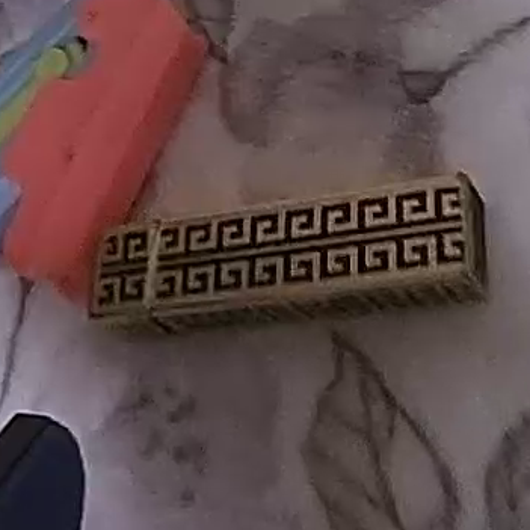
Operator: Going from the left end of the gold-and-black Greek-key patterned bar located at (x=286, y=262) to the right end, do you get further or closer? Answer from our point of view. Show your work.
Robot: Ends: right (x=486, y=239); left (x=87, y=283)
Axis, left to right (right, down, forward): [0.91, -0.10, -0.40]
Result: closer
